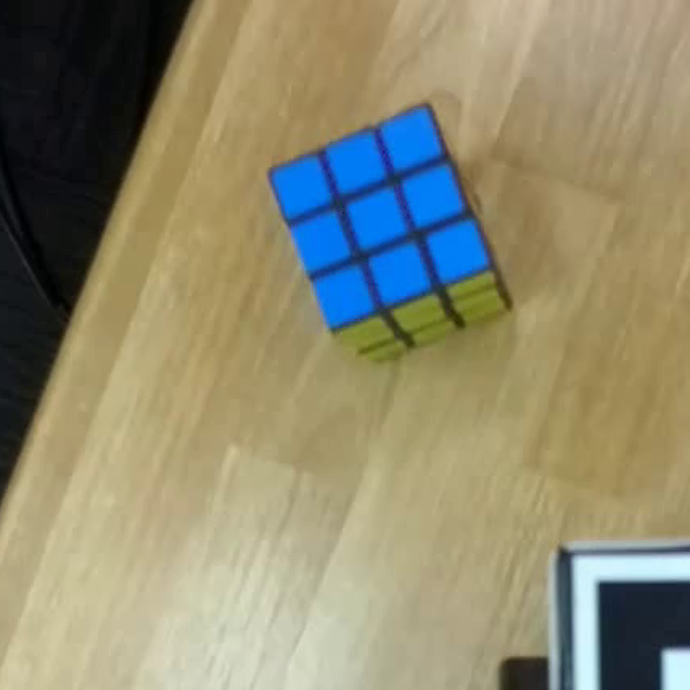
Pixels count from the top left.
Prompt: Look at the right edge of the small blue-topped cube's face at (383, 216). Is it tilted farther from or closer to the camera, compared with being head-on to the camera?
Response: Closer to the camera.

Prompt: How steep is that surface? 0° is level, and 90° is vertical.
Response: 3 degrees.

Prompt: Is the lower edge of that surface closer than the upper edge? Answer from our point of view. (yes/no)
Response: Yes.

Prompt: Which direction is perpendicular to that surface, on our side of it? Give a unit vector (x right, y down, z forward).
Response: [-0.25, -0.18, -0.95]

